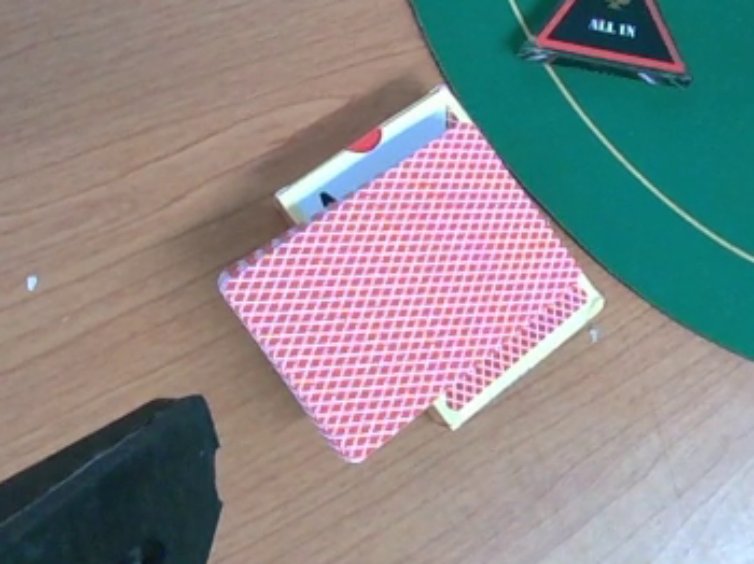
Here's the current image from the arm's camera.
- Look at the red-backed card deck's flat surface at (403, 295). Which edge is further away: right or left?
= The right edge.
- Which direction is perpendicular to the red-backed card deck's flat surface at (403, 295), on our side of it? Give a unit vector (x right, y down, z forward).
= x=0.11, y=-0.09, z=-0.99
